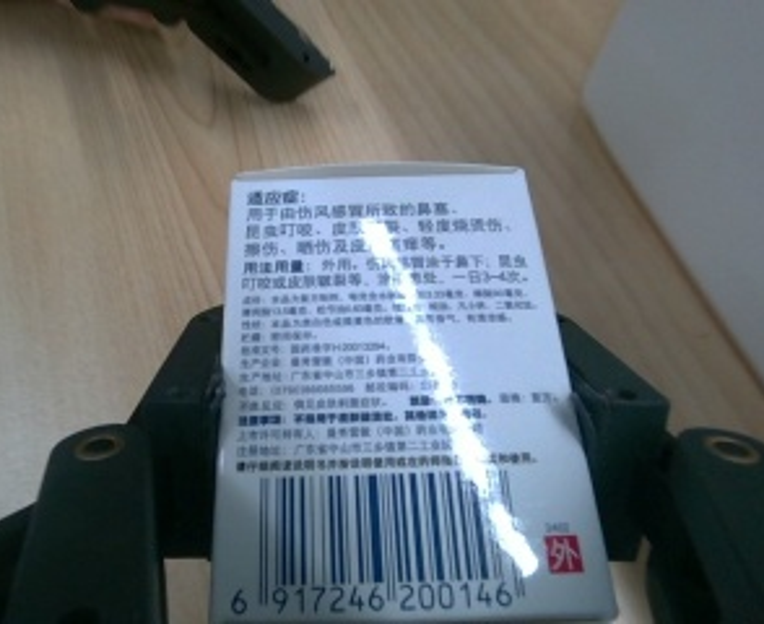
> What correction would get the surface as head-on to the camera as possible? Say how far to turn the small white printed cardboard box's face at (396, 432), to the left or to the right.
Turn it 6 degrees to the left.
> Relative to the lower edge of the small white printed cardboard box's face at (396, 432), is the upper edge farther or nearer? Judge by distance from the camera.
Farther.
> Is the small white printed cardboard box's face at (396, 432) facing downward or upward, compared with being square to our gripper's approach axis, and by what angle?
41 degrees upward.
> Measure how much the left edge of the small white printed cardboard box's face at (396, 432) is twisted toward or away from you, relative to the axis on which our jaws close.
1 degree away from me.
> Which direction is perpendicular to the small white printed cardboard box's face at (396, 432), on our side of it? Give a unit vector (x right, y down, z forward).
[0.08, -0.39, -0.92]
